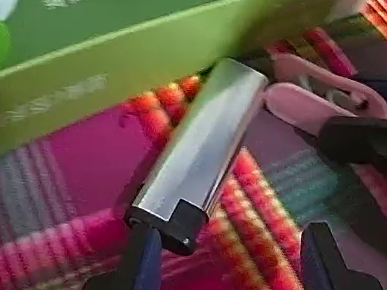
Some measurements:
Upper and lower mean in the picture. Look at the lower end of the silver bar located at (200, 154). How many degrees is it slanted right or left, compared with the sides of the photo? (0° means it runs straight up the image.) Left by 26°.
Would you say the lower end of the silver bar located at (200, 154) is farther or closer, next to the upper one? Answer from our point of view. Closer.
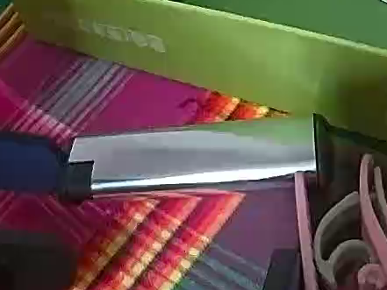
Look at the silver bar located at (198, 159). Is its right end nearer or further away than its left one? Nearer.
